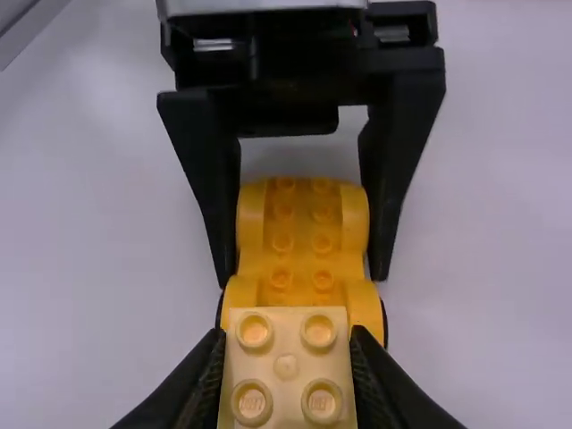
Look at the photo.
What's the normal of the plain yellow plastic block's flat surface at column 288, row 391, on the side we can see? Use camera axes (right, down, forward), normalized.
(-0.02, -0.53, -0.84)
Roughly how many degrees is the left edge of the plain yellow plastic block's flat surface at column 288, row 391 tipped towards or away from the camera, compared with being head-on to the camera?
away from the camera by 1 deg
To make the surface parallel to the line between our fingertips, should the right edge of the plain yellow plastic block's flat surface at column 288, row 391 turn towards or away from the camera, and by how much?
0 deg
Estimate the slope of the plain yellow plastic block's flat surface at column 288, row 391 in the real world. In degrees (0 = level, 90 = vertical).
4 deg
